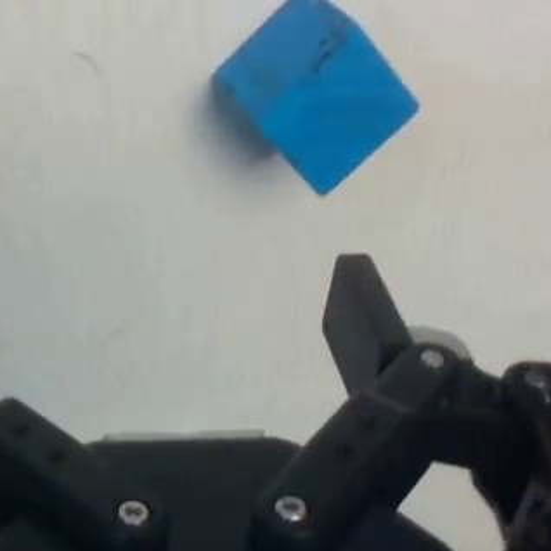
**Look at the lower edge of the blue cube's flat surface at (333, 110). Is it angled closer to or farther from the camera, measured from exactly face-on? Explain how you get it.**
Normal (right, down, forward): x=0.28, y=0.48, z=-0.83
Result: Farther from the camera.

